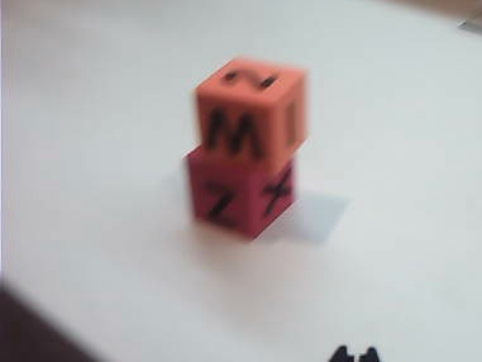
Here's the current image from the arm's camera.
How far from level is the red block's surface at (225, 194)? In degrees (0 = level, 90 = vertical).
88 degrees
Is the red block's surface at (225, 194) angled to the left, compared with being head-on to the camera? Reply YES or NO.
YES
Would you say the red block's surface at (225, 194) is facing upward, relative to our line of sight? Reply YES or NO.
NO
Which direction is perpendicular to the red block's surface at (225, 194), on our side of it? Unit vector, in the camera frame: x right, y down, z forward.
x=-0.58, y=0.49, z=-0.65
